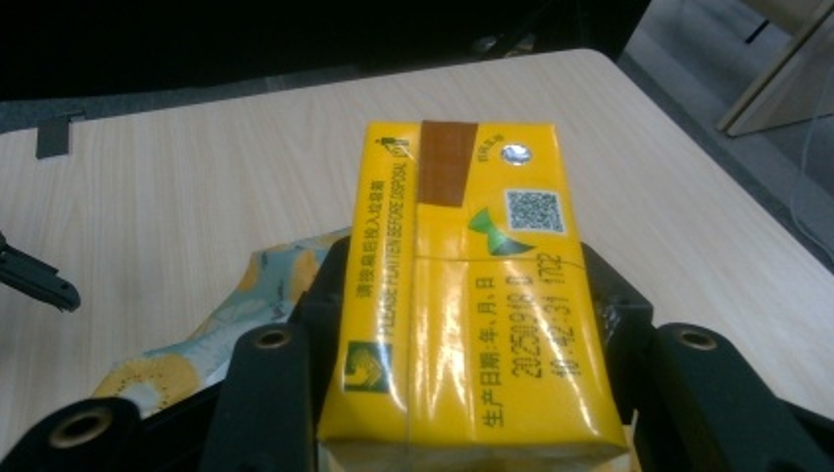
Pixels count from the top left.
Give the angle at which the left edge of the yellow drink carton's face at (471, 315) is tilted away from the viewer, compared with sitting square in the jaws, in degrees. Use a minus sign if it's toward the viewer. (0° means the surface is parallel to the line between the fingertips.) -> 3
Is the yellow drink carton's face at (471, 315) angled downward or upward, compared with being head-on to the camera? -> Up.
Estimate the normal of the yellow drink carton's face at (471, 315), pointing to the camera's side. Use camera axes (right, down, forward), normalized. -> [-0.04, -0.49, -0.87]
